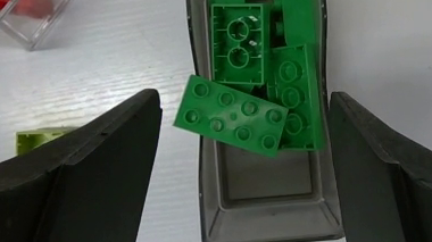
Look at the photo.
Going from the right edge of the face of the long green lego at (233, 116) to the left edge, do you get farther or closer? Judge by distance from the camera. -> Closer.
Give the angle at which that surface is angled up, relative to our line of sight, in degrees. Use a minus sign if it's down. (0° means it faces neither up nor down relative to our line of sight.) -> 1
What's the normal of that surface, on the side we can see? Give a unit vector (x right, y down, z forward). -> [0.14, 0.00, -0.99]
